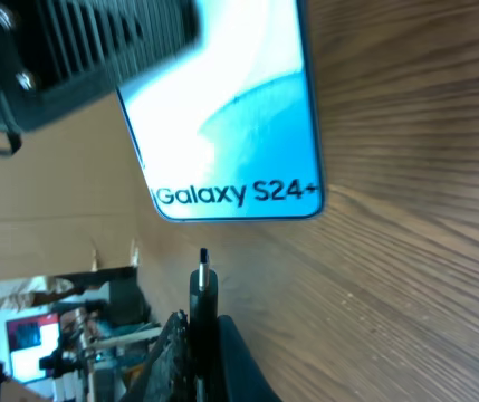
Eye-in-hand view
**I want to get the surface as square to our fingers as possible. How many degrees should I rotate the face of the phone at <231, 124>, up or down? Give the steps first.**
Normal (right, down, forward): x=-0.26, y=0.50, z=-0.82
Fingers: x=-0.06, y=-0.42, z=0.91
Result: Turn it up by 7°

